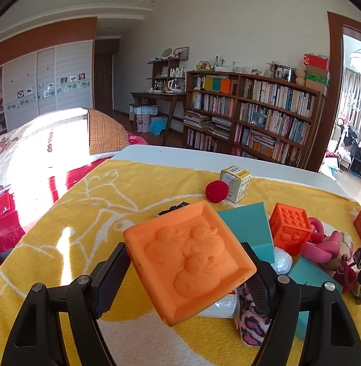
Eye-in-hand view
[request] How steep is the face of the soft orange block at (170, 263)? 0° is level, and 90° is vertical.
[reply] 15°.
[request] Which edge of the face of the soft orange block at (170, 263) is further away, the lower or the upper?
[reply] The upper edge.
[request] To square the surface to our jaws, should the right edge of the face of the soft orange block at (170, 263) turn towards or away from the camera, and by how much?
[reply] Turn it 5° towards the camera.
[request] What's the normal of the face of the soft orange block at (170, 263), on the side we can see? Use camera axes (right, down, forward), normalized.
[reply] x=0.09, y=-0.71, z=-0.70
